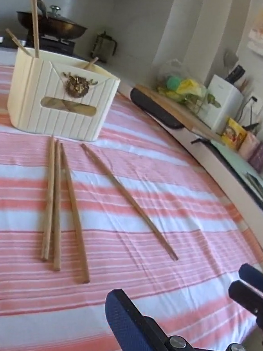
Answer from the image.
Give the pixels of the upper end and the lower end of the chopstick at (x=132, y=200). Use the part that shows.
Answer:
(x=81, y=144) and (x=176, y=261)
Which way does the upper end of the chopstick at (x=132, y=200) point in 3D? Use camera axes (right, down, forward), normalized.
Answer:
(-0.61, -0.64, 0.46)
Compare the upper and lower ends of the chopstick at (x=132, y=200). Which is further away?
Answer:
upper
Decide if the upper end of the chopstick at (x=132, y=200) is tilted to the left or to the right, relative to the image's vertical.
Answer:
left
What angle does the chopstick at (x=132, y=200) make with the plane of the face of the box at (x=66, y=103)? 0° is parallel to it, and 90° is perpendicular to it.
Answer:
74°
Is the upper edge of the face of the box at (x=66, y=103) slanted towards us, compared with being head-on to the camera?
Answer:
yes
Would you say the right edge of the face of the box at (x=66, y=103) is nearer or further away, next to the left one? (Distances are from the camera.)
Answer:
further away
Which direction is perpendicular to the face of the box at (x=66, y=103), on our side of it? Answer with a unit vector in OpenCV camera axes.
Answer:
(0.42, 0.63, -0.65)
